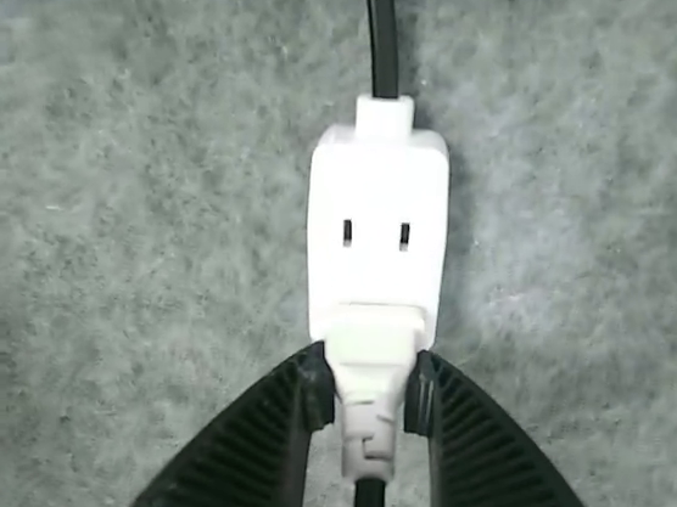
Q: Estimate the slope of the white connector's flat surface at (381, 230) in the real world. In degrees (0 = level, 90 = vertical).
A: 5°.
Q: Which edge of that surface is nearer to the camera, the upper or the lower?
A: The upper edge.
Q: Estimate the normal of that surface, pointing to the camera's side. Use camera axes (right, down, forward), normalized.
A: (-0.09, 0.35, -0.93)
